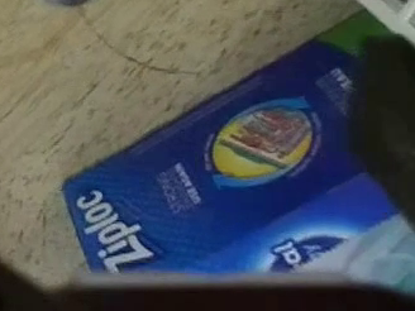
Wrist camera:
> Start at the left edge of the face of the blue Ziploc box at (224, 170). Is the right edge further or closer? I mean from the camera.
closer
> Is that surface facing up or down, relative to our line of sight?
up
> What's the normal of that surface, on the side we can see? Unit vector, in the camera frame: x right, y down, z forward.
[-0.38, -0.62, -0.69]
